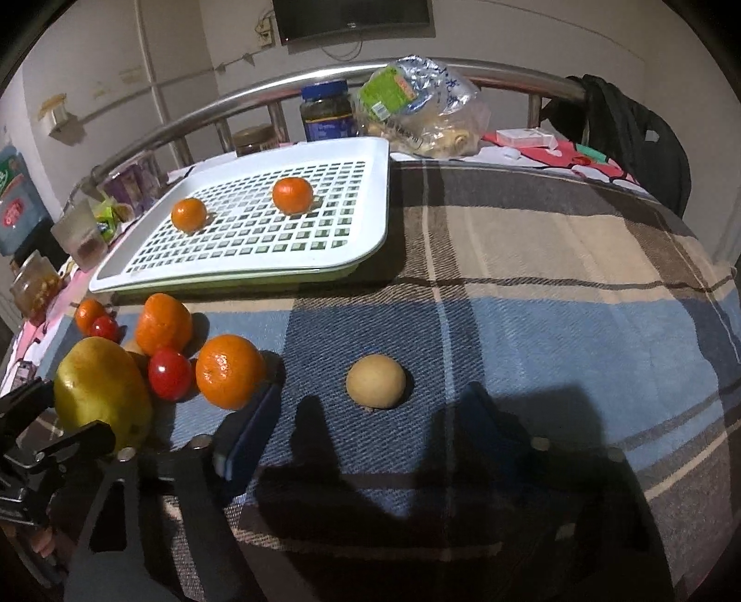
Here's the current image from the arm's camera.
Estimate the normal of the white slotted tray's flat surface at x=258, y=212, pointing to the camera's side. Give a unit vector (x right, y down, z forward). [-0.10, -0.66, -0.74]
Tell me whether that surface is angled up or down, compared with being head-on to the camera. Up
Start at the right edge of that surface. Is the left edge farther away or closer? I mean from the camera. Farther away
